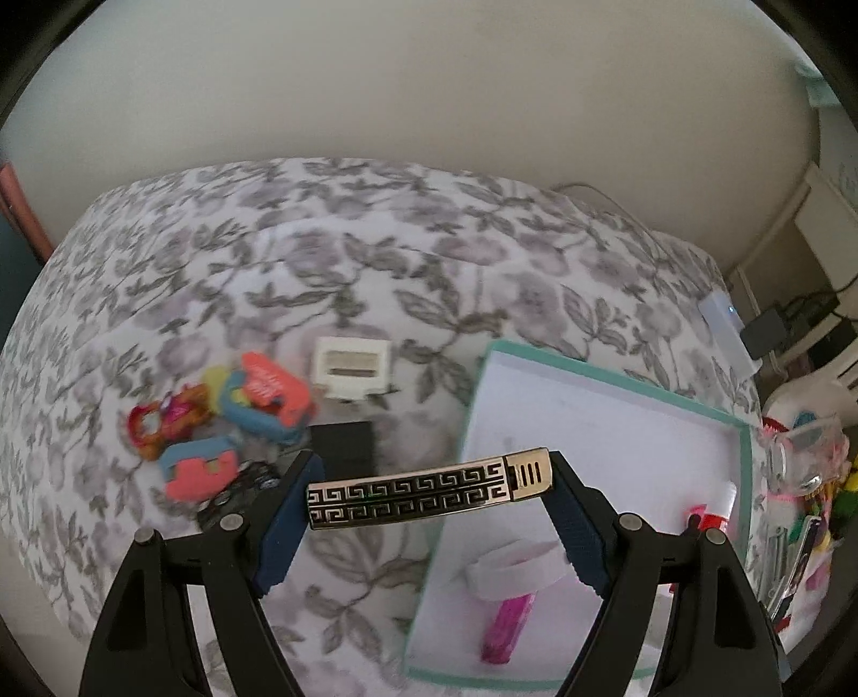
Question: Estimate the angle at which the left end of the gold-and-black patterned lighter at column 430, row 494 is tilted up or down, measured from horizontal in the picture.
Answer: 9 degrees down

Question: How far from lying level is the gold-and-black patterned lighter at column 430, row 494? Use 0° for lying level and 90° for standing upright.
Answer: 1 degree

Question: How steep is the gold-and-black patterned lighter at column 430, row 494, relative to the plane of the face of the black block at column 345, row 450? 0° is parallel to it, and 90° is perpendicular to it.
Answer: 3 degrees

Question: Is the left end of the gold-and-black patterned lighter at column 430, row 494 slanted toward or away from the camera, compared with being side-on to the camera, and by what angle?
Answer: 4 degrees toward

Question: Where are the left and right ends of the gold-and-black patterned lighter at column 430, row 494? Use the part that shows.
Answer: column 305, row 507 and column 553, row 469

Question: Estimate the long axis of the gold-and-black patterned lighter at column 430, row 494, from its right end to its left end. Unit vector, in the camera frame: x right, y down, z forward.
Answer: x=-0.99, y=0.11, z=-0.12

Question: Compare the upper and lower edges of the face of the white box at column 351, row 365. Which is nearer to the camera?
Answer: lower

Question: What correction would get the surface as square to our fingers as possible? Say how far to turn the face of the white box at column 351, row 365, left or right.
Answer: turn it 2 degrees left

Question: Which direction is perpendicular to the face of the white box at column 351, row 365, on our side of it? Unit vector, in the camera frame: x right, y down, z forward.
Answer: x=0.05, y=-0.26, z=-0.97

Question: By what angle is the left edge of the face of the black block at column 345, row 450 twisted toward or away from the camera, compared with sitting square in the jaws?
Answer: 6 degrees toward

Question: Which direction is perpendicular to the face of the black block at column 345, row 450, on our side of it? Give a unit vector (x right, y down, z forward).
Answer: x=0.12, y=-0.39, z=-0.91

